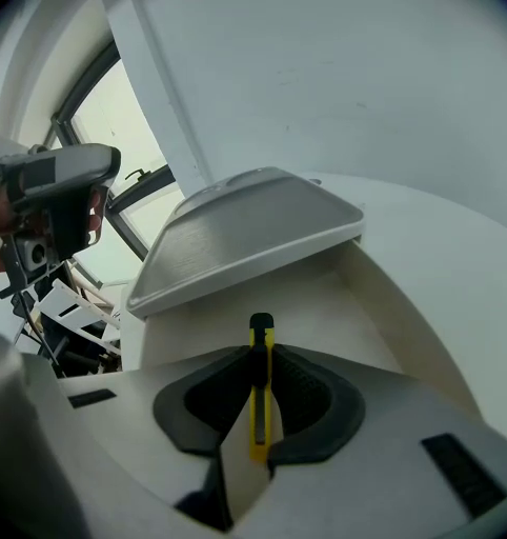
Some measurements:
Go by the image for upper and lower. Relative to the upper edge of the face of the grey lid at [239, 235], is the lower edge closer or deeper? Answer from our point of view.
closer

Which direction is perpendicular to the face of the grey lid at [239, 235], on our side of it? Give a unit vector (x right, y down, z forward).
[-0.29, -0.65, -0.70]

